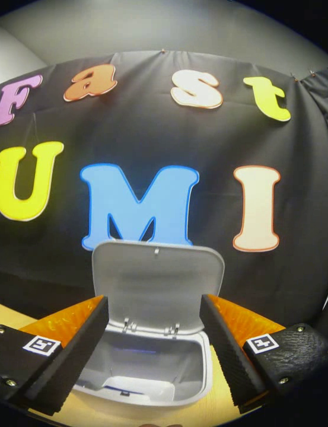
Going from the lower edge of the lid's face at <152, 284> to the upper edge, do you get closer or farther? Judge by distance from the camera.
Closer.
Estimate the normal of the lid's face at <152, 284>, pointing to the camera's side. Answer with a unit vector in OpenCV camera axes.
[-0.06, 0.16, -0.99]
